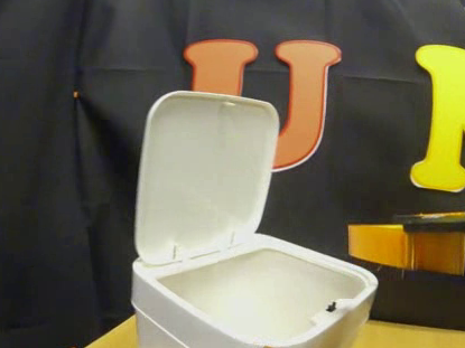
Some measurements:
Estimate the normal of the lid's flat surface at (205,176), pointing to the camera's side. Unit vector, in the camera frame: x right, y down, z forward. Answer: (0.73, 0.22, -0.65)
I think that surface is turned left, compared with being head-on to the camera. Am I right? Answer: nope
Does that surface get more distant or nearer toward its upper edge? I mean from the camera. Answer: nearer
